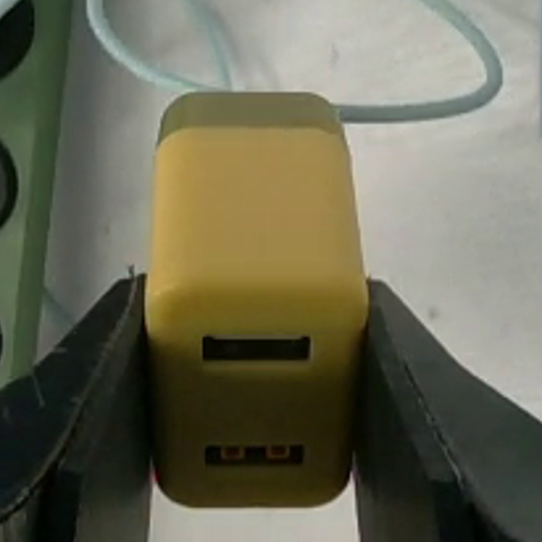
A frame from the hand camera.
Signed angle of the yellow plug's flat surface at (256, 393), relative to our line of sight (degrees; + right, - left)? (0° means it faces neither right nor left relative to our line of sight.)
1
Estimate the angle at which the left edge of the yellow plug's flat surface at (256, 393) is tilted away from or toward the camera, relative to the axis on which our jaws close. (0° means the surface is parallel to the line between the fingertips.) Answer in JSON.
{"direction": "toward", "degrees": 1}
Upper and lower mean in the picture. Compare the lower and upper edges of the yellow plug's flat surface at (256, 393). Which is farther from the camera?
the lower edge
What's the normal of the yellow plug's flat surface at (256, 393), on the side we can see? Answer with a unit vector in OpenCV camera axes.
(0.02, 0.55, -0.84)
